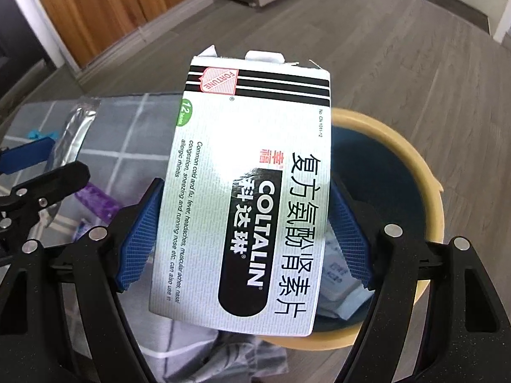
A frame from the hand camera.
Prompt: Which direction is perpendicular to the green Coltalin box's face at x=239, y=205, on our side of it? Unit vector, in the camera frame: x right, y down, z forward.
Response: [-0.02, -0.12, -0.99]

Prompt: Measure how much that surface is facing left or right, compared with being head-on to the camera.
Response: Left by 4 deg

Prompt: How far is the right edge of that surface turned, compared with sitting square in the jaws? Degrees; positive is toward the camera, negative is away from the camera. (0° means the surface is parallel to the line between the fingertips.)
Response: 3

